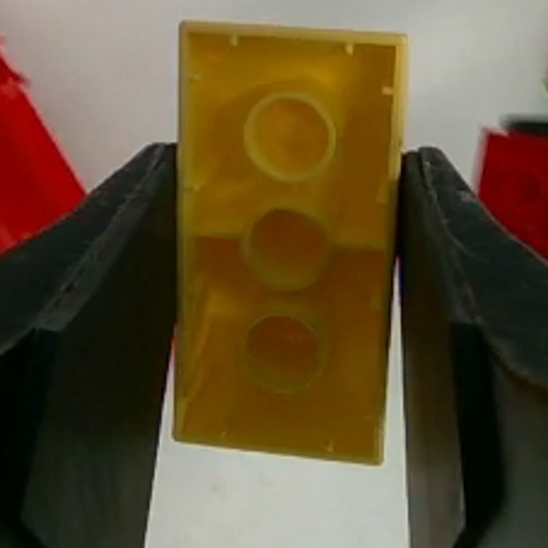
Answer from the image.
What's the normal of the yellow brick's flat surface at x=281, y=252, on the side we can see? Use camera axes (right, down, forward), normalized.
(-0.10, 0.33, -0.94)
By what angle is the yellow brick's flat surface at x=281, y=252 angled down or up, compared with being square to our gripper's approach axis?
44° up.
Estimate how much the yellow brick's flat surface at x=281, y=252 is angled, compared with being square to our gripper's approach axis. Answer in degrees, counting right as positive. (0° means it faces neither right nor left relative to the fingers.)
-5
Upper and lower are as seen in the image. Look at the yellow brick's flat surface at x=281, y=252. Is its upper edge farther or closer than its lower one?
Closer.
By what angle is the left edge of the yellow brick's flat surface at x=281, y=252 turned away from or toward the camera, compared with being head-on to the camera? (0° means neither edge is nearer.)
6° away.
